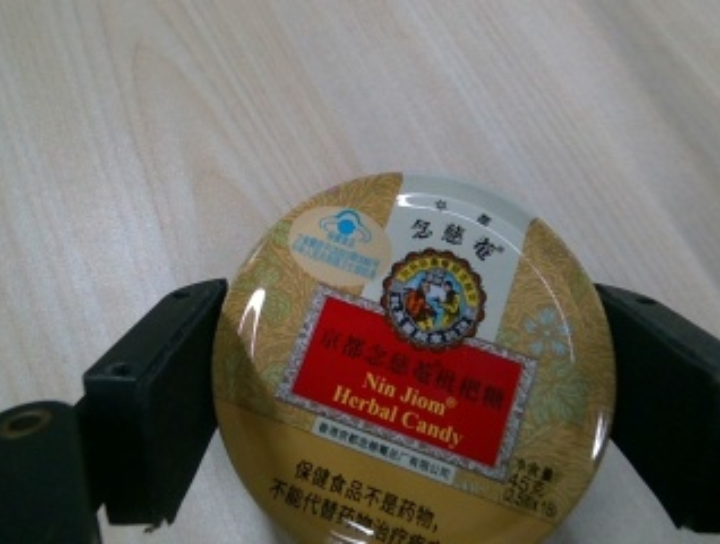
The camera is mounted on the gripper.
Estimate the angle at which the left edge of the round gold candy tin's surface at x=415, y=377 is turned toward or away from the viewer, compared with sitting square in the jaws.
Away by 1°.
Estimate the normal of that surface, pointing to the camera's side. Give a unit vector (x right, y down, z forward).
[0.00, -0.21, -0.98]
